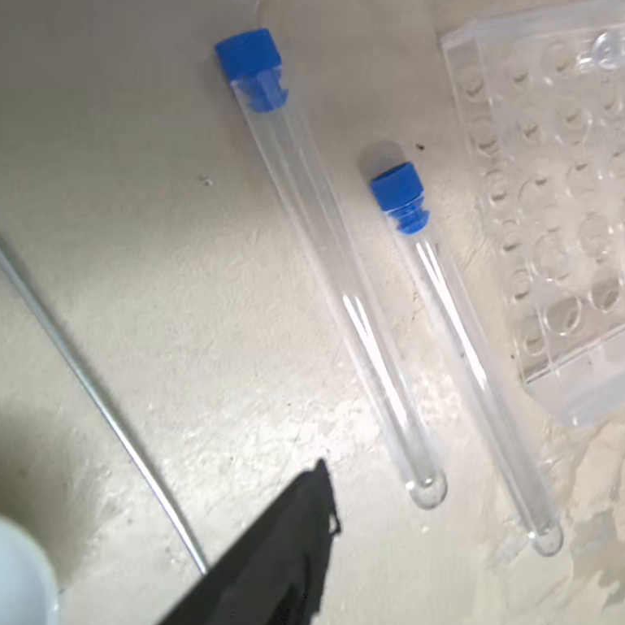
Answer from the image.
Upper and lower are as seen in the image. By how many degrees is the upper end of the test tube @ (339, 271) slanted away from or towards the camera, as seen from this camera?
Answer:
17 degrees towards.
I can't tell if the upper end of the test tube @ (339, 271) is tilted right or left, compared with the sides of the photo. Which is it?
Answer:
Left.
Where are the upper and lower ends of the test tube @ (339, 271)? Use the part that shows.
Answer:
(242, 33) and (435, 506)
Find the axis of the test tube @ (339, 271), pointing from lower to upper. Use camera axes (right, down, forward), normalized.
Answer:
(-0.40, -0.87, -0.29)
